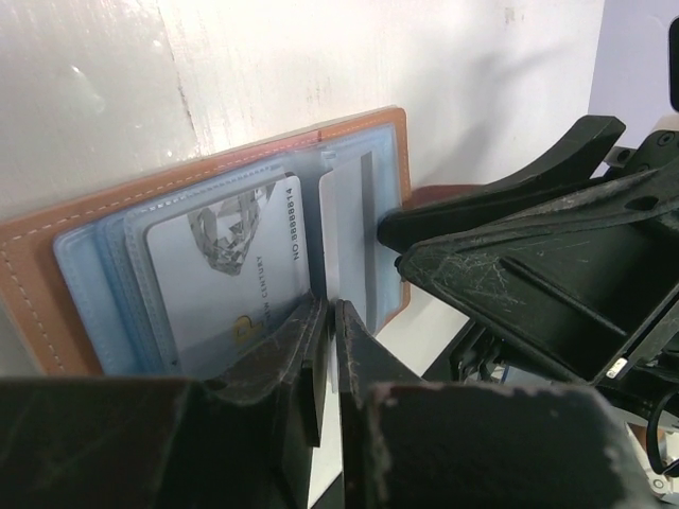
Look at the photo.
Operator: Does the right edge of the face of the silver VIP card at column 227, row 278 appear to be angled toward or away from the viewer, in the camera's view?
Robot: Away
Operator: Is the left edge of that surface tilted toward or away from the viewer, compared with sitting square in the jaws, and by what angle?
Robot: 53° toward
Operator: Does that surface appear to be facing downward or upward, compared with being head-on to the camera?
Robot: Down
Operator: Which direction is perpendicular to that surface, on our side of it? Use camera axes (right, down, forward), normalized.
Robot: x=0.79, y=0.20, z=-0.58
